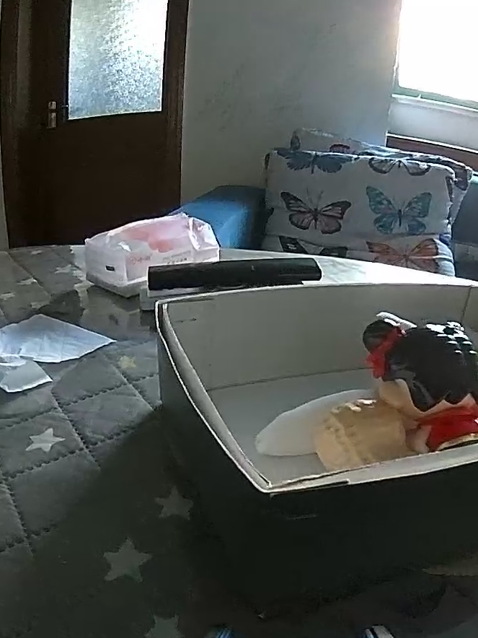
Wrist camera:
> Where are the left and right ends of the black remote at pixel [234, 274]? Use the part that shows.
[147, 280] and [321, 272]
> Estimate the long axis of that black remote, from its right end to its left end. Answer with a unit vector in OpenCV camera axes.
(-0.99, 0.05, -0.12)
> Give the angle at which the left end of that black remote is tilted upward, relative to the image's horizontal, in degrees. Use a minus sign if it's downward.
-3
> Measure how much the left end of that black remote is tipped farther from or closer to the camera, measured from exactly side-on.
7 deg closer.
